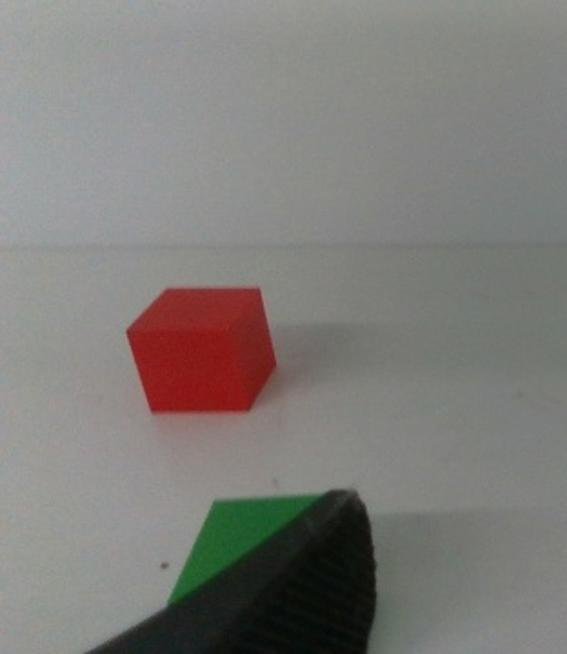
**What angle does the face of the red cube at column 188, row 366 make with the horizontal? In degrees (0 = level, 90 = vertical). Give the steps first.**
Normal (right, down, forward): (-0.21, 0.44, -0.87)
Up: (-0.13, -0.88, -0.46)
Result: 87 degrees

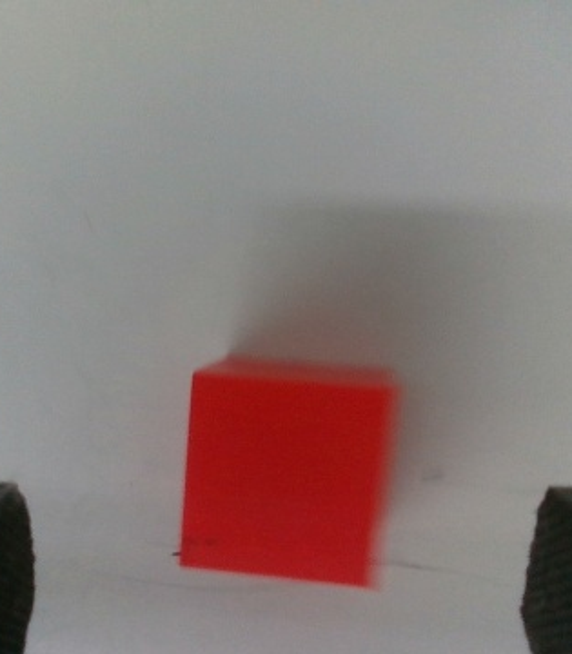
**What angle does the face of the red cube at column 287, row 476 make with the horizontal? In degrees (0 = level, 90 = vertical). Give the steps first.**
Normal (right, down, forward): (-0.09, 0.07, -0.99)
Up: (-0.11, 0.06, -0.99)
Result: 1 degree

